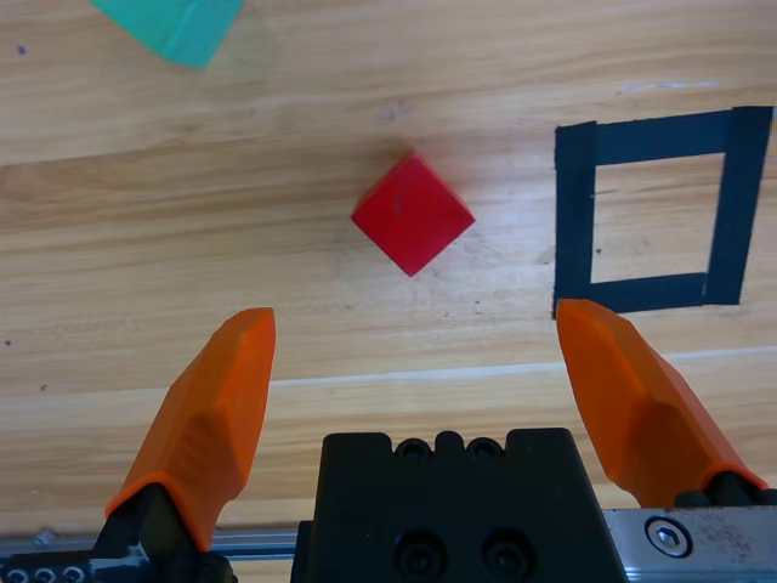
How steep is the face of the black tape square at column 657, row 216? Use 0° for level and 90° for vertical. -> 0°
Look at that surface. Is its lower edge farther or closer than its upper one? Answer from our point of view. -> Farther
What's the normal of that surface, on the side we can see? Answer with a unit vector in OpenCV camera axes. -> x=-0.04, y=0.35, z=-0.94
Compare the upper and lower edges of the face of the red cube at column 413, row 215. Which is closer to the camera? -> The upper edge
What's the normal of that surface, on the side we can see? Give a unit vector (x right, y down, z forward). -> x=-0.05, y=0.36, z=-0.93
